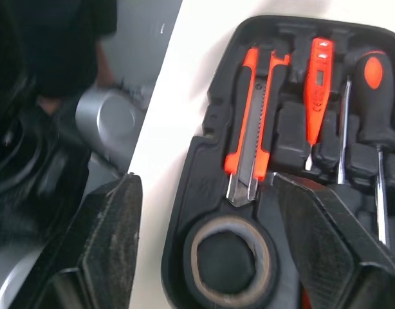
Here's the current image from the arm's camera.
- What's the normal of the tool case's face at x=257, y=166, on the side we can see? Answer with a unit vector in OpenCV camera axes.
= (-0.03, -0.44, -0.89)
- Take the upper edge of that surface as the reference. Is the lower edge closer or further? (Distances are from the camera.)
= closer
